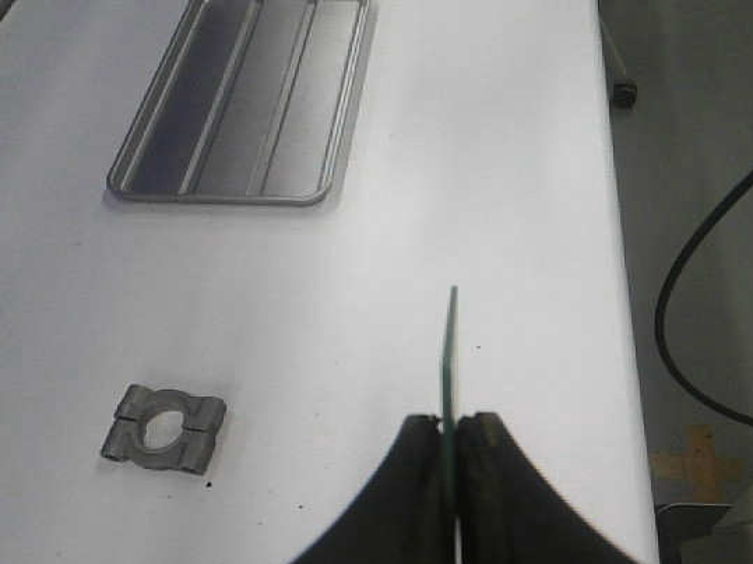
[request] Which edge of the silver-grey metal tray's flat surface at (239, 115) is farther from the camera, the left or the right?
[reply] the left edge
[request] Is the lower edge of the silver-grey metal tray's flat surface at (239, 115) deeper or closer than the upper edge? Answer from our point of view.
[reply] closer
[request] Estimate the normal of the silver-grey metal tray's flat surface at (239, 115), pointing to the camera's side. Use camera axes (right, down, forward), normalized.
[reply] [-0.12, -0.59, -0.80]
